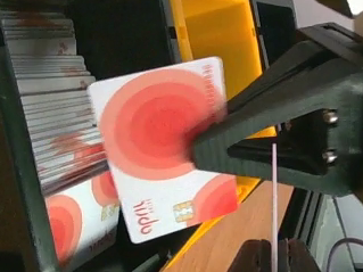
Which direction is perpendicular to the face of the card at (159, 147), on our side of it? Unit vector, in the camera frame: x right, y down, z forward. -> x=0.24, y=0.37, z=-0.90
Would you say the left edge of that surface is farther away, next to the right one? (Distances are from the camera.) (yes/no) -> no
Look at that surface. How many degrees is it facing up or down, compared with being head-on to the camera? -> 24 degrees down
